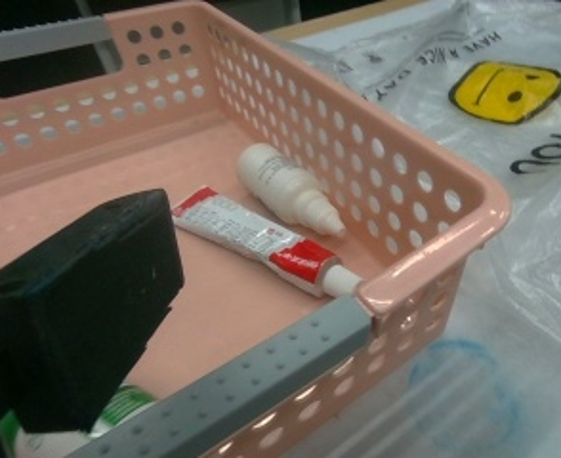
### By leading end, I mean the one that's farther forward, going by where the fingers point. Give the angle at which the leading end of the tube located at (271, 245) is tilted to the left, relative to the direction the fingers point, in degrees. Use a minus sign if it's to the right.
55

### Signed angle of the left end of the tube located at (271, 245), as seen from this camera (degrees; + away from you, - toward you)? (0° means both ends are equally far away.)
41

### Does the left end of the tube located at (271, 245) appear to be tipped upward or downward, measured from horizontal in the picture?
Up.

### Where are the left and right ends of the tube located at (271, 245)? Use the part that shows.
(180, 197) and (355, 290)

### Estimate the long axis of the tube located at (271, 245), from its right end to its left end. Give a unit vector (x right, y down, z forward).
(-0.70, -0.35, 0.62)

